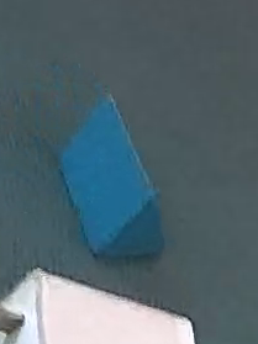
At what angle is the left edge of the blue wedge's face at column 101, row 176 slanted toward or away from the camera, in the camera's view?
48 degrees away from the camera.
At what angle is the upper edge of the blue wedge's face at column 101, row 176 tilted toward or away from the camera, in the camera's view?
4 degrees away from the camera.
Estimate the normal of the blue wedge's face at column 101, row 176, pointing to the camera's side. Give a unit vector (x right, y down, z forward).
x=-0.72, y=-0.04, z=-0.69
